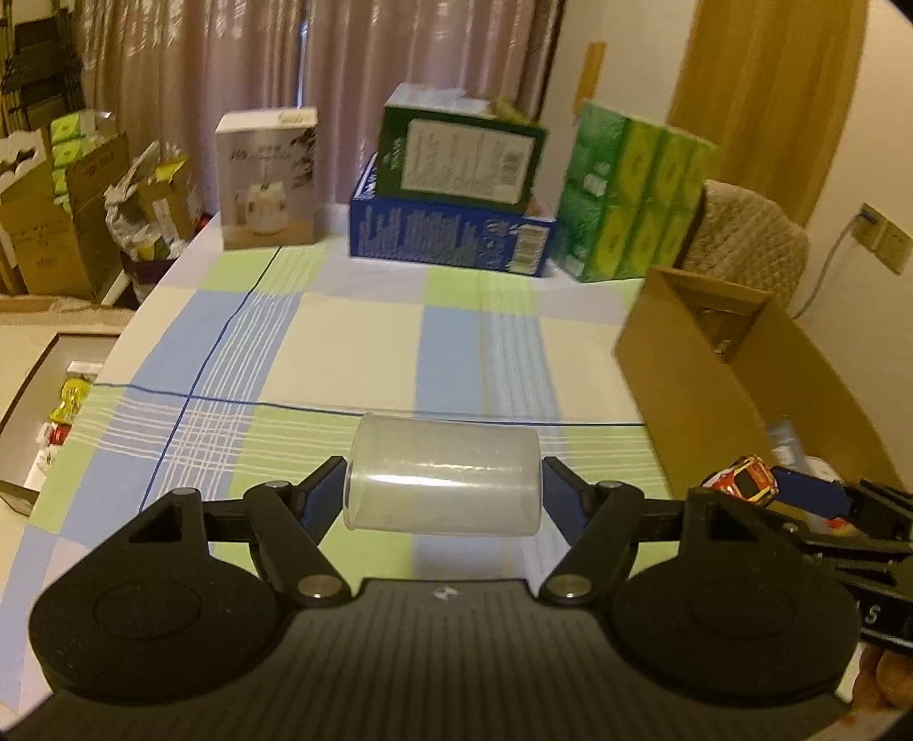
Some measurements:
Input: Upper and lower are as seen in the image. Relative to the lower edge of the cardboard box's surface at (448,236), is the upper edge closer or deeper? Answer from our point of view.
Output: closer
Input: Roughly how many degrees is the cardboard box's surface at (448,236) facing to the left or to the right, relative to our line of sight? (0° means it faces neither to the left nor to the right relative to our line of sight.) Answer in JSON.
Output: {"direction": "right", "degrees": 3}
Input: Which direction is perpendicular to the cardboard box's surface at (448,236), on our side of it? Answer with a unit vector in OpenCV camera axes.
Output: (0.05, 0.68, -0.73)
